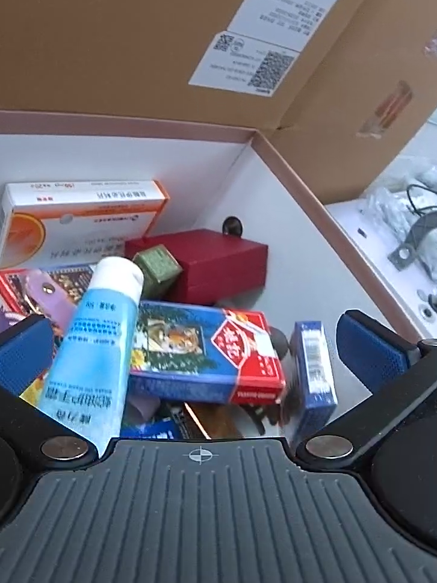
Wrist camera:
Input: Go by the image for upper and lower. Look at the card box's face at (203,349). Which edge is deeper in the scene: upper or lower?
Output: the upper edge
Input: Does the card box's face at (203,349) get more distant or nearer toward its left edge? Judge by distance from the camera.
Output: nearer
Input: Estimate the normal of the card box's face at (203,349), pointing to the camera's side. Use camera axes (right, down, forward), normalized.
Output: [0.25, -0.77, -0.59]
